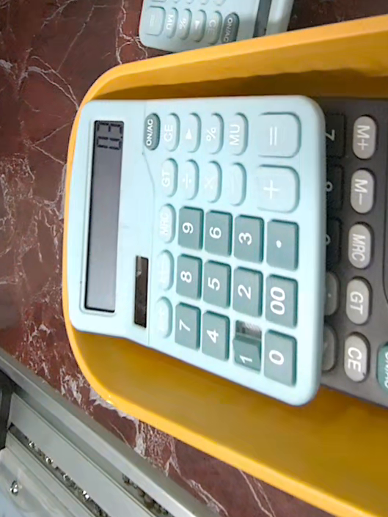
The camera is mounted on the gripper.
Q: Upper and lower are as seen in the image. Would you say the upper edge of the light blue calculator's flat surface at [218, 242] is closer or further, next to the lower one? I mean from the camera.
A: closer
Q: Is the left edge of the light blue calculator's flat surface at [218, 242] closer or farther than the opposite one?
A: farther
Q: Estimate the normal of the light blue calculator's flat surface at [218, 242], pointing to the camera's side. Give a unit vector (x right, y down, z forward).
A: (-0.66, 0.13, -0.74)
